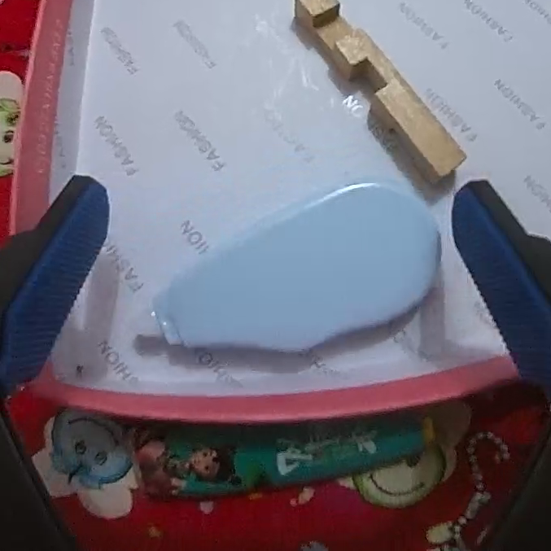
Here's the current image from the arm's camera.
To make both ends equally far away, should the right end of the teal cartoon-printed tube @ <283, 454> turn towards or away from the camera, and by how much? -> 0 degrees
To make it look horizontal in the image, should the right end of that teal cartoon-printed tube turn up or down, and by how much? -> turn it 3 degrees down
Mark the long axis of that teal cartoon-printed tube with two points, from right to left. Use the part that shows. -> <433, 436> and <132, 449>
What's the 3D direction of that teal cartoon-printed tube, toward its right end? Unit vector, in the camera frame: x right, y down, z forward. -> (1.00, -0.05, 0.00)
